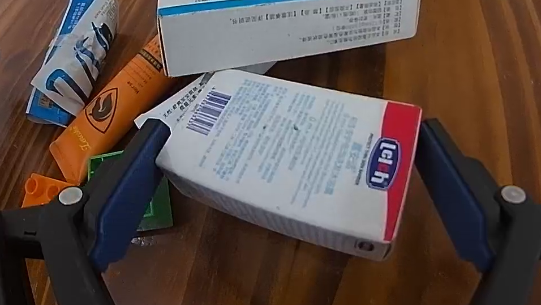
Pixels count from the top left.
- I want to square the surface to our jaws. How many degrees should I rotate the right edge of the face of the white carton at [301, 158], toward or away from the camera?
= turn it away from the camera by 6 degrees
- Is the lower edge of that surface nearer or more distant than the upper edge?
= nearer
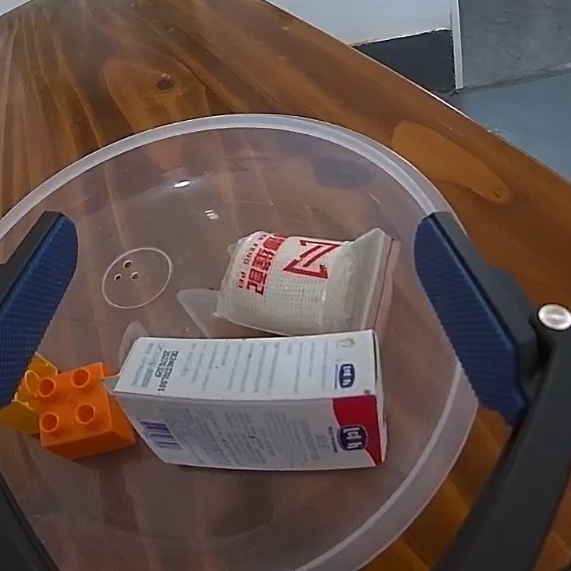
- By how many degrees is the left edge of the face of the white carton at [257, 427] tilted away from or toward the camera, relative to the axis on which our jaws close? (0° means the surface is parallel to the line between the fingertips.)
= away by 9 degrees
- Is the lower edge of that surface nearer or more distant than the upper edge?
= more distant
